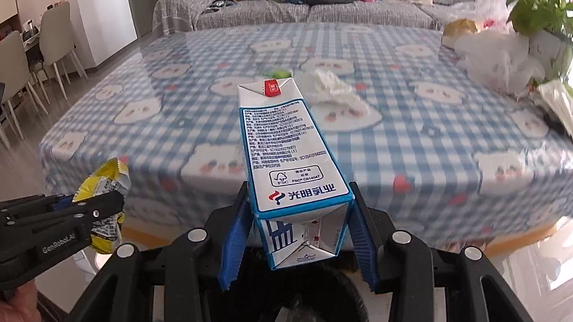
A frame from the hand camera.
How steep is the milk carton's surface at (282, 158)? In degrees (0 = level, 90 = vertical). 3°
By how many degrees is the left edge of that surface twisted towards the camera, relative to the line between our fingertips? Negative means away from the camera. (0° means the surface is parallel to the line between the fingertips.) 0
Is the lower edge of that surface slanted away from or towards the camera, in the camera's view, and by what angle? towards by 43°
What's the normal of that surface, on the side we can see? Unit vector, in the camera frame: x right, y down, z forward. x=-0.04, y=-0.67, z=-0.74
